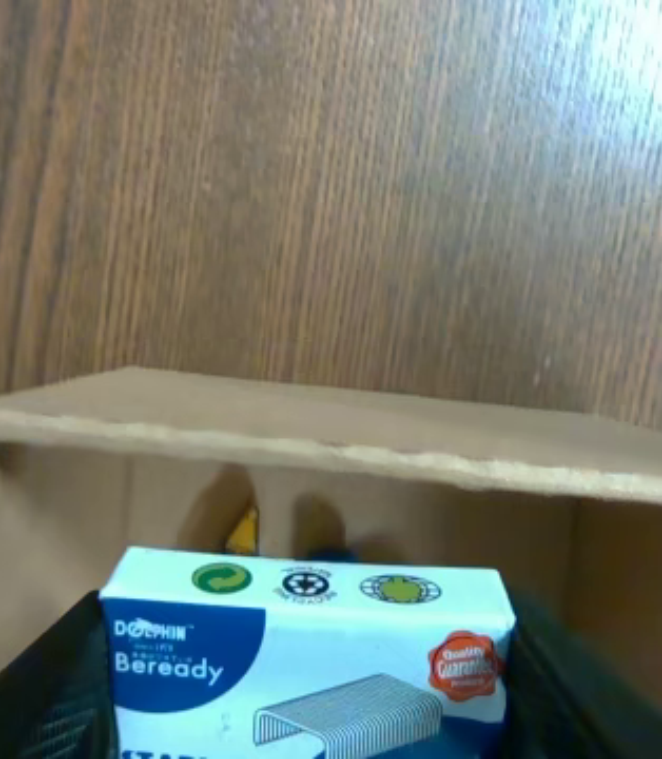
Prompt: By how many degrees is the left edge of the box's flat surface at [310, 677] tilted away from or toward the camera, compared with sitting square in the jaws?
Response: 0°

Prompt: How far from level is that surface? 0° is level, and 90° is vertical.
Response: 7°

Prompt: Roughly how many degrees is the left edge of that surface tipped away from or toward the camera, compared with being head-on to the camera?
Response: 0°

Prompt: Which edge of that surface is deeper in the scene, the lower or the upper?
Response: the lower edge

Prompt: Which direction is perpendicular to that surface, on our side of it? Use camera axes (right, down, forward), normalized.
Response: x=0.02, y=0.19, z=-0.98

